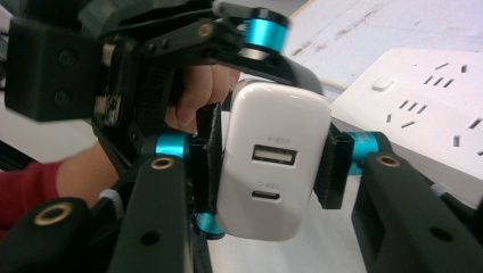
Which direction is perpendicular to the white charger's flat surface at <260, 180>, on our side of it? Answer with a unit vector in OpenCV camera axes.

x=0.01, y=0.23, z=-0.97

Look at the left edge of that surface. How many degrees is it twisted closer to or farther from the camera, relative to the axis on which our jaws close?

0 degrees.

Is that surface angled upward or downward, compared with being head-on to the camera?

Downward.

